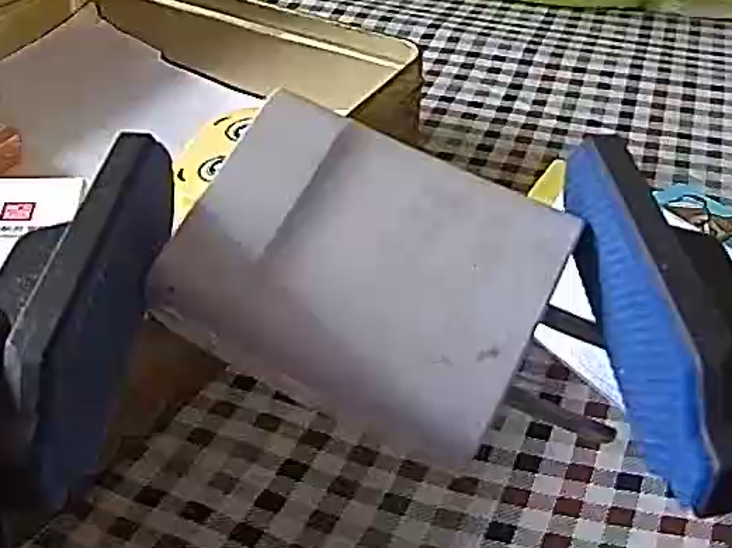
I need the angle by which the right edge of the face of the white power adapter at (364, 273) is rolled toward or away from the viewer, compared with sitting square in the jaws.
1 degree toward
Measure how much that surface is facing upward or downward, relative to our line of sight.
20 degrees up
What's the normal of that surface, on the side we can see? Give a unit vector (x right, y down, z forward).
x=-0.01, y=-0.34, z=-0.94
